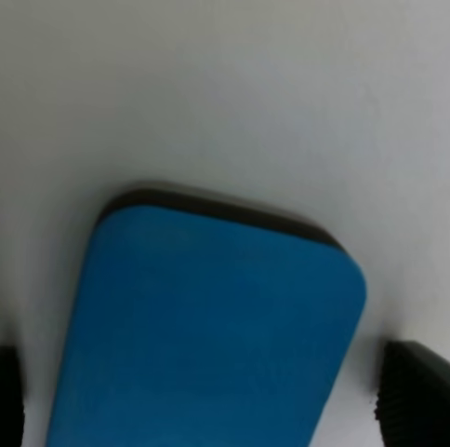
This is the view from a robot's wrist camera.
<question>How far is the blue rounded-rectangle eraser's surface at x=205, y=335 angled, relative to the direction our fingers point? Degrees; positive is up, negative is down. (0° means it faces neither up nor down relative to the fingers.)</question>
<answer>3</answer>
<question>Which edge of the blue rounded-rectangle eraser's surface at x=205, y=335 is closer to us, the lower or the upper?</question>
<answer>Upper</answer>
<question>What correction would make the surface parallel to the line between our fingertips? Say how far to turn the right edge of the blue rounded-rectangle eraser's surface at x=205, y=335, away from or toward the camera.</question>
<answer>Turn it toward the camera by 1 deg</answer>
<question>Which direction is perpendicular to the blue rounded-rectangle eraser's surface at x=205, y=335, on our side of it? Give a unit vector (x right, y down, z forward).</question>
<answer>[0.10, 0.33, -0.94]</answer>
